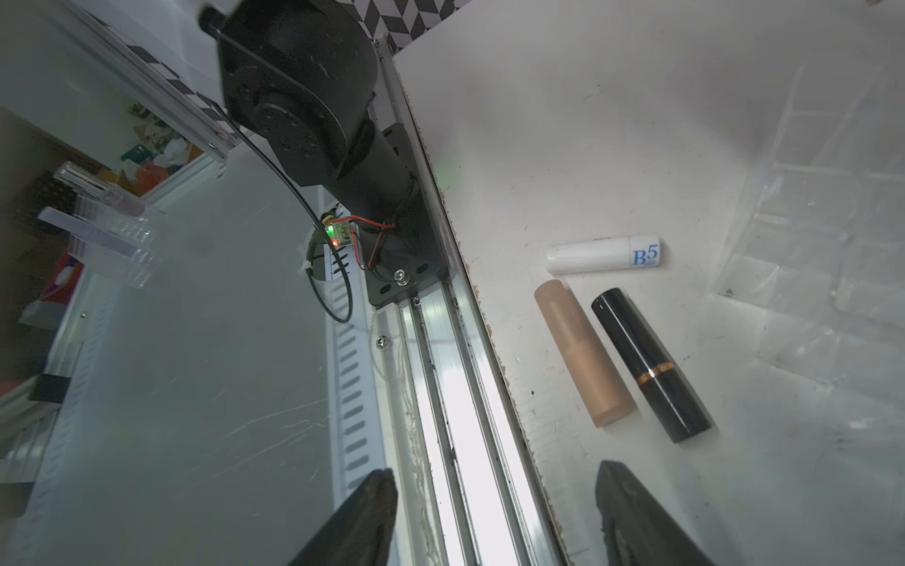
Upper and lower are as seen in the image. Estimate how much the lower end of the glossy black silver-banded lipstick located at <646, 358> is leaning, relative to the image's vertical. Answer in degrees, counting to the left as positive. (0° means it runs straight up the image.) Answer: -32
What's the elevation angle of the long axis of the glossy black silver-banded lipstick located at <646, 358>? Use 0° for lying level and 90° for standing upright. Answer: 1 deg
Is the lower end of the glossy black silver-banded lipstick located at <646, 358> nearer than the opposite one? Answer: yes
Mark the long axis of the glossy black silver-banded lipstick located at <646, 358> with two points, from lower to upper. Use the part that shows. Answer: <694, 435> and <604, 292>
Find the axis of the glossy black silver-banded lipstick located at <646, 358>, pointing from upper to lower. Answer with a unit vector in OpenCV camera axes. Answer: x=0.28, y=0.77, z=-0.57
